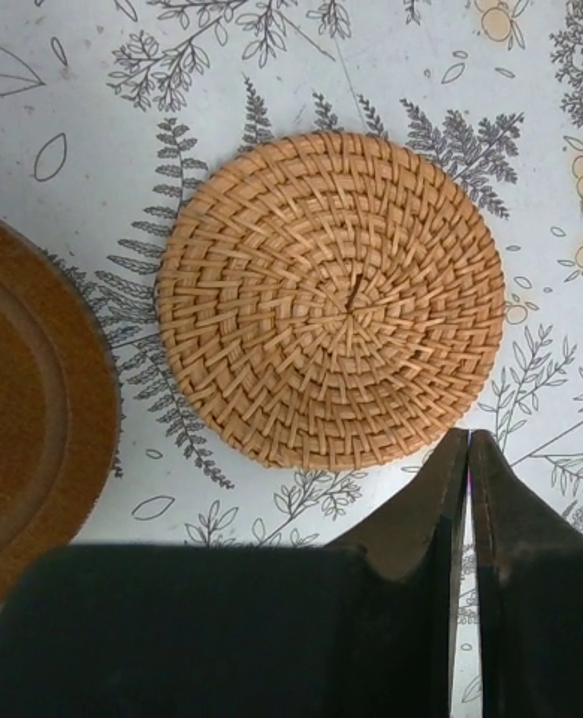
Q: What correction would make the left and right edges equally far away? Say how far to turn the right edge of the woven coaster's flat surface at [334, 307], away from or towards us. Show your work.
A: Normal (right, down, forward): (0.11, 0.15, -0.98)
Result: turn it towards us by 10 degrees
